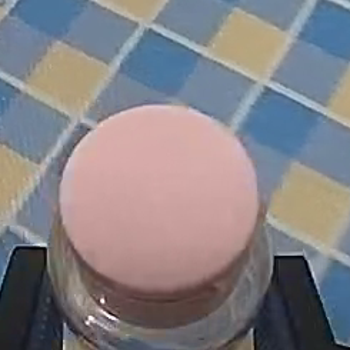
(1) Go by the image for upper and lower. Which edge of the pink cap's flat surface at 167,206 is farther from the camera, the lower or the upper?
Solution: Upper.
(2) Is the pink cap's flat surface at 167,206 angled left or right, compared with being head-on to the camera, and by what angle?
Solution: 0°.
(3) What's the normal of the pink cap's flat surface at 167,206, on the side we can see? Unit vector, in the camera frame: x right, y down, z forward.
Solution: x=0.00, y=-0.26, z=-0.96
